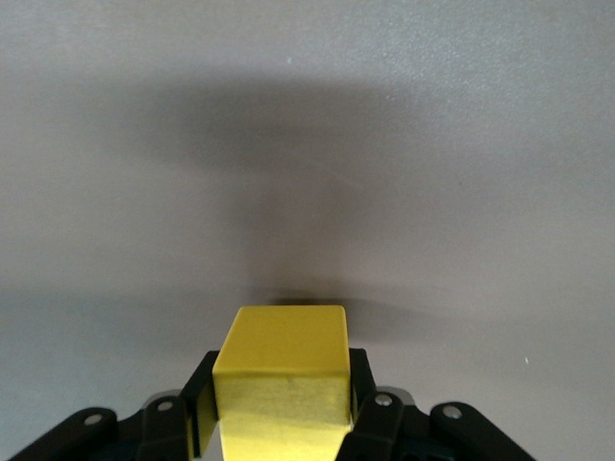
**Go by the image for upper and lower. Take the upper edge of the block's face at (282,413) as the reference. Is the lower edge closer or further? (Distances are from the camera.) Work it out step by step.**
Normal (right, down, forward): (-0.05, 0.28, -0.96)
Result: Further.

